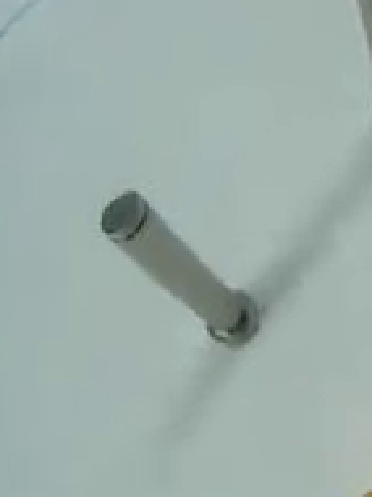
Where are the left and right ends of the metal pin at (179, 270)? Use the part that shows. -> (111, 201) and (252, 335)
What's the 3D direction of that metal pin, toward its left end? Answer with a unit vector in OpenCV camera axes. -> (-0.49, -0.47, -0.73)
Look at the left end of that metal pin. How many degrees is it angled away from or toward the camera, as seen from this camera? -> Toward by 50°.
